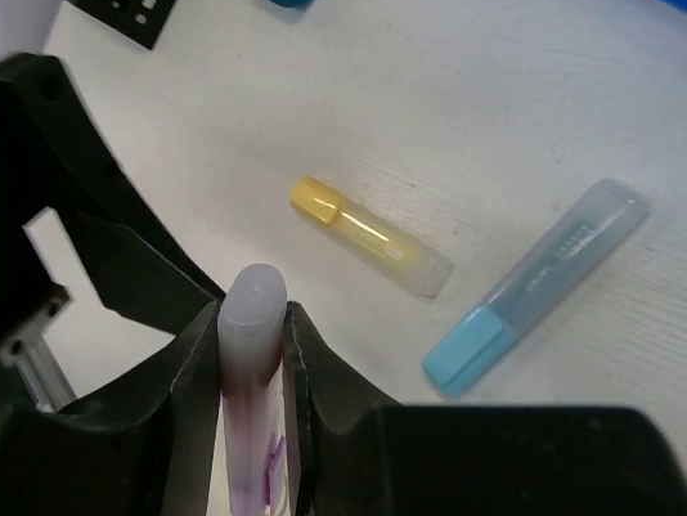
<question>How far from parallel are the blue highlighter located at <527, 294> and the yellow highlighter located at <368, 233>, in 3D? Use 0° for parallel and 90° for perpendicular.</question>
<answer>80°</answer>
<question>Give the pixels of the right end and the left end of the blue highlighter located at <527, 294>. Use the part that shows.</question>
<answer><635, 190> and <432, 384></answer>
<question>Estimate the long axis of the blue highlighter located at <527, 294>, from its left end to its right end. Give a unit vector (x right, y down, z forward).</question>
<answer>[0.66, -0.73, -0.17]</answer>
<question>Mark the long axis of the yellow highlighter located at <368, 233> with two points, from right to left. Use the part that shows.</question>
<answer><444, 284> and <294, 184></answer>
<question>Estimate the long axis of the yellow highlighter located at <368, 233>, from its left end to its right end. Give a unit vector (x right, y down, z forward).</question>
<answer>[0.68, 0.51, -0.53]</answer>
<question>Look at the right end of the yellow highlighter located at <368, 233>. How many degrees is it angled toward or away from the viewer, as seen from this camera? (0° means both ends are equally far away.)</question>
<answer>Toward by 32°</answer>
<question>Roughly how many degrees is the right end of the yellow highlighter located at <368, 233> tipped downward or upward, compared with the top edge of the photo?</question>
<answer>Down by 34°</answer>
